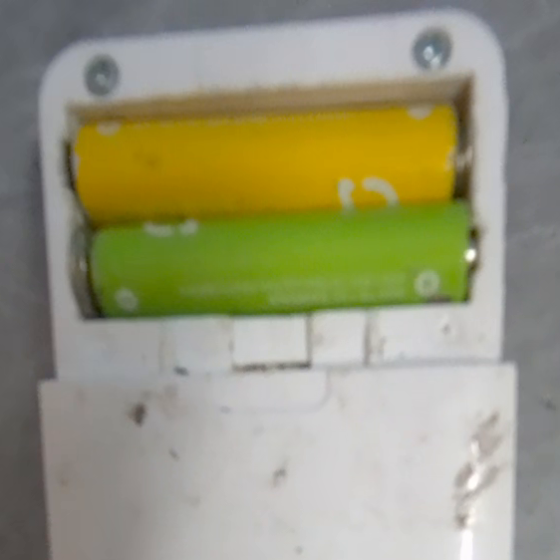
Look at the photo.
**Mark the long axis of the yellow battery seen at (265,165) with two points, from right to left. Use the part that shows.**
(458,157) and (71,172)

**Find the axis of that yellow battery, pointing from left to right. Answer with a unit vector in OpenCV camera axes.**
[0.99, -0.02, -0.12]

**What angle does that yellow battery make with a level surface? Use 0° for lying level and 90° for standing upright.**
4°.

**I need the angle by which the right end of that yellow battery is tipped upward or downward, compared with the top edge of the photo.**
2° upward.

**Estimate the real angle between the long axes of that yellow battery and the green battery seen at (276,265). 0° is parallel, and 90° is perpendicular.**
2°.

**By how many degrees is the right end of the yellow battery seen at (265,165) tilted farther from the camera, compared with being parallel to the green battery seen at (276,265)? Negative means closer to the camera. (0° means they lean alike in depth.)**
0

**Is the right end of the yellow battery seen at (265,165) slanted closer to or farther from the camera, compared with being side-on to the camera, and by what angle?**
8° closer to the camera.

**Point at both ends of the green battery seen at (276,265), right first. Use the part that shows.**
(475,251) and (77,278)

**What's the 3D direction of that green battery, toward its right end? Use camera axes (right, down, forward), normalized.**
[0.99, -0.06, -0.12]

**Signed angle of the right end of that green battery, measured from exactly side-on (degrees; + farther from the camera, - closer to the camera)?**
-7

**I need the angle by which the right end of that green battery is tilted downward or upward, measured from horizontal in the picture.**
4° upward.

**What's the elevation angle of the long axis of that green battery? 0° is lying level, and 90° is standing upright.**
4°.

